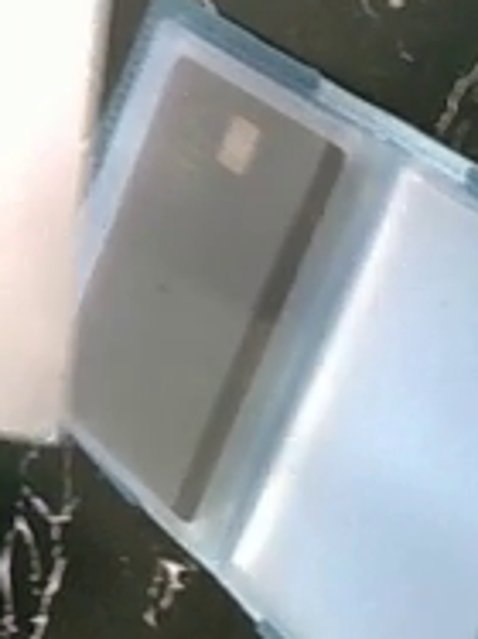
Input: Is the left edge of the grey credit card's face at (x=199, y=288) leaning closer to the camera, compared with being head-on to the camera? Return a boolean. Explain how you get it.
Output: Normal (right, down, forward): [-0.67, -0.02, -0.74]
Result: false
